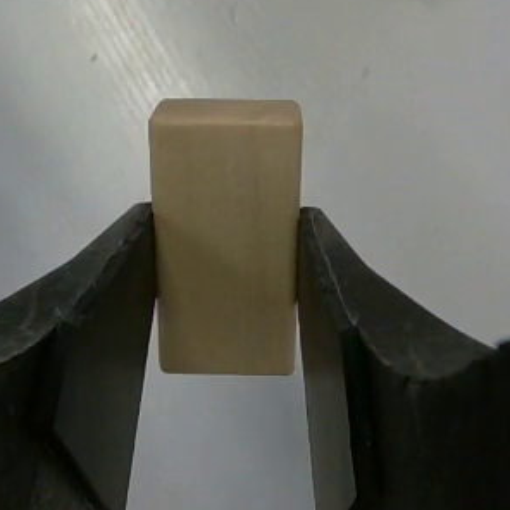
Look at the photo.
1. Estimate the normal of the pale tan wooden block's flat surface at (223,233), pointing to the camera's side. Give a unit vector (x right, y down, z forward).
[-0.04, 0.48, -0.87]
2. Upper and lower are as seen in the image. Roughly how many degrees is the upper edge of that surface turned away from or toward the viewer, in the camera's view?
27° toward
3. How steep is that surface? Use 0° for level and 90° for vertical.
31°
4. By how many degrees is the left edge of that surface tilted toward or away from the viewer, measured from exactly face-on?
5° away
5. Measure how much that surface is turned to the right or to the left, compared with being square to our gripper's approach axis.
2° left
